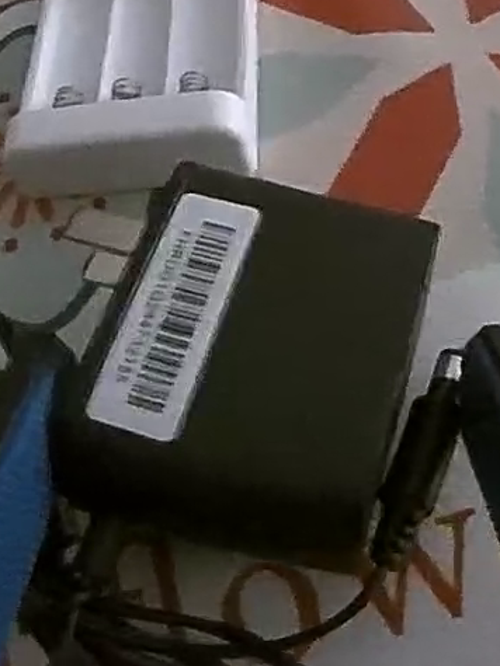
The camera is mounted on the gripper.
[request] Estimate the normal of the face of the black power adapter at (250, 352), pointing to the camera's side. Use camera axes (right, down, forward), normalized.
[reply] (-0.04, -0.48, -0.88)
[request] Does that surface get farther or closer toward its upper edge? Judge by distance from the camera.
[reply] Farther
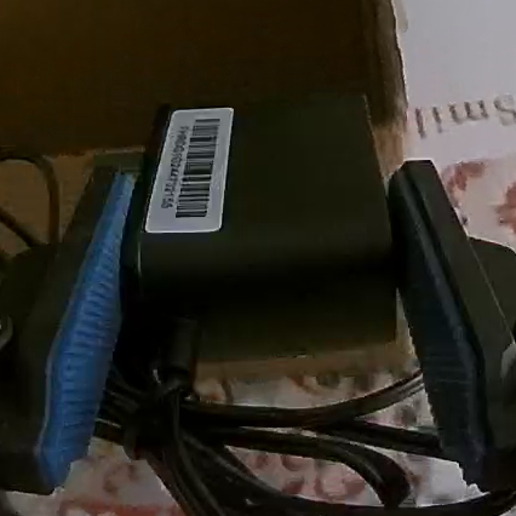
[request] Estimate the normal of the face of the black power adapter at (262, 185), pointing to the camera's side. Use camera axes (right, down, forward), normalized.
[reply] (-0.04, -0.67, -0.74)
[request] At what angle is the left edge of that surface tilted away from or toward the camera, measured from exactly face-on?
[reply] 3 degrees away
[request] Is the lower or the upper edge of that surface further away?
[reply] Upper
